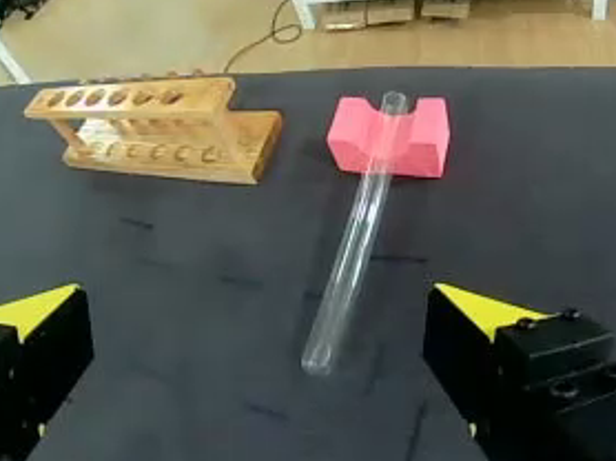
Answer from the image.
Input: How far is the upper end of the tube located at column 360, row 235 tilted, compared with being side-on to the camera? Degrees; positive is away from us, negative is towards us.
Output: 21
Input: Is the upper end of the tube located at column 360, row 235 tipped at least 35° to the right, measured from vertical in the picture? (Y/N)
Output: N
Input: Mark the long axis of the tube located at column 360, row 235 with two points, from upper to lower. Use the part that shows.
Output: column 398, row 92 and column 316, row 375
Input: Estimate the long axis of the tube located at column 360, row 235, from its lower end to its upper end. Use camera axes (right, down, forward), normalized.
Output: [0.30, -0.90, 0.30]
